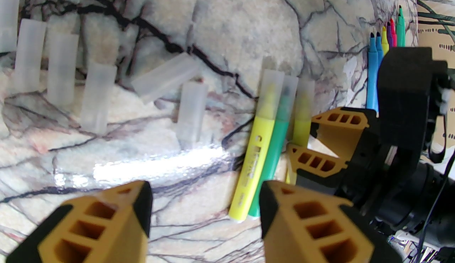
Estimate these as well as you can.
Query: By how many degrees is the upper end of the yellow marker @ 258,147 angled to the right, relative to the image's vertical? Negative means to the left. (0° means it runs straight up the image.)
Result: 15
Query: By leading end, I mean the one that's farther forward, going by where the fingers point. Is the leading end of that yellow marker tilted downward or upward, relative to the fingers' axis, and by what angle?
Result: Upward by 66 degrees.
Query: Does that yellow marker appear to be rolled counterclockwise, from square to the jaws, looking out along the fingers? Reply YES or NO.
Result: NO
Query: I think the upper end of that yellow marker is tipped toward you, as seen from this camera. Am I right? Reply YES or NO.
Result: YES
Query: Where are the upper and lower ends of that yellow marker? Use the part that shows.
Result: 275,70 and 235,221
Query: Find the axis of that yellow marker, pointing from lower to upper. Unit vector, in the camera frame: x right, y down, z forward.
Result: [0.21, -0.94, -0.26]
